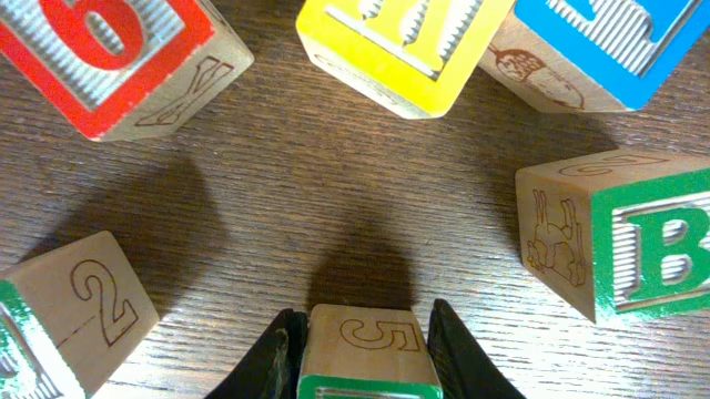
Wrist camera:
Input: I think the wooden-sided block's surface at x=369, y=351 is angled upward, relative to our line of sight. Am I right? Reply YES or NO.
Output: YES
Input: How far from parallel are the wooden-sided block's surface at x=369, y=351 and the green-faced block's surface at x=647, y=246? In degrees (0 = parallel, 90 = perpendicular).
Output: 89 degrees.
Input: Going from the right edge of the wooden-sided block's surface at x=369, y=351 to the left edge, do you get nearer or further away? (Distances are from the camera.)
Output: Nearer.
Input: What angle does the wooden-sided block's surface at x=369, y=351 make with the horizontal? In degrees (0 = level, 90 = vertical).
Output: 89 degrees.
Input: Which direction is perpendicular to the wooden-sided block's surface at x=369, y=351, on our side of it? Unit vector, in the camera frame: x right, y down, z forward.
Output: x=0.10, y=-0.97, z=-0.23
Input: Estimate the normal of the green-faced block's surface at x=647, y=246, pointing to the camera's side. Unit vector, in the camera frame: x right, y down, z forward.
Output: x=0.02, y=0.22, z=-0.98
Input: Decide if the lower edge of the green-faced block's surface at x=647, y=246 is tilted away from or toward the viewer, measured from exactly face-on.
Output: Away.
